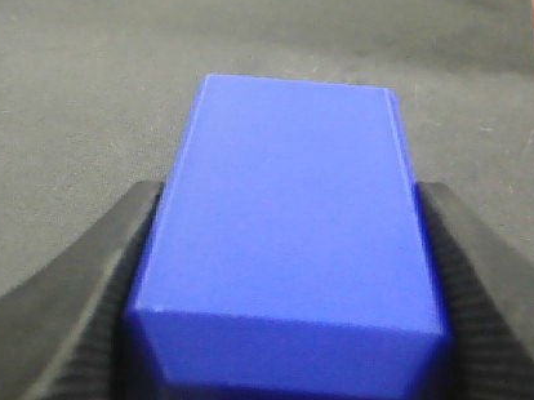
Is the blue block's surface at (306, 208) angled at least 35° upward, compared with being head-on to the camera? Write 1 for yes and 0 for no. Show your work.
Normal (right, down, forward): [0.07, -0.81, -0.58]
Result: 1
